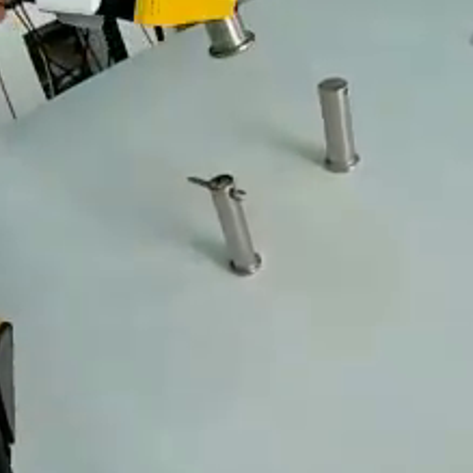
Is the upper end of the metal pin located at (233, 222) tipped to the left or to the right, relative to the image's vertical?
left
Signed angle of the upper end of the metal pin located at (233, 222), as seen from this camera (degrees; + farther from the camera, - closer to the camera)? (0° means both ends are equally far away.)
-40
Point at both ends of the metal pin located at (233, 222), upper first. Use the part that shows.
(218, 169) and (248, 274)
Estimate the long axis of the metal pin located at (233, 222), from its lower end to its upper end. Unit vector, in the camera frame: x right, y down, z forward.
x=-0.20, y=-0.72, z=-0.66
